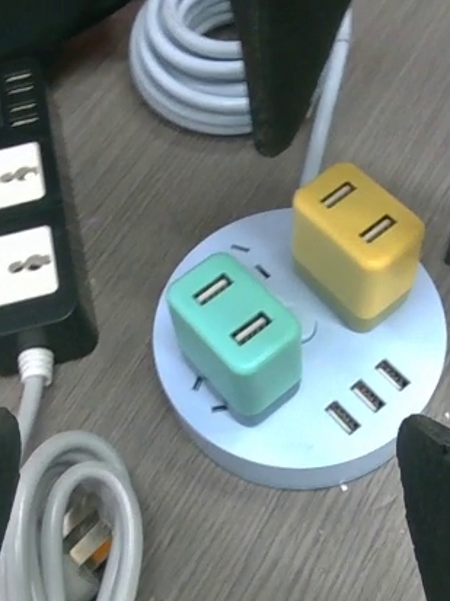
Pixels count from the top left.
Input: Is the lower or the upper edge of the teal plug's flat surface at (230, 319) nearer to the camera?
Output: the lower edge
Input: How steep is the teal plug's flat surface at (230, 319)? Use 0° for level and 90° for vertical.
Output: 2 degrees
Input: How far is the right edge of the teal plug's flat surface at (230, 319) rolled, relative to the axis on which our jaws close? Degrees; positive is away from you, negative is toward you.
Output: -4
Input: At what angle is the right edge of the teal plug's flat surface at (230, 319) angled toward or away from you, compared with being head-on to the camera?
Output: 4 degrees toward me
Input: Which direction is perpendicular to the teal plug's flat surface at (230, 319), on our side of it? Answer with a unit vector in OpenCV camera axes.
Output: x=-0.07, y=-0.49, z=-0.87
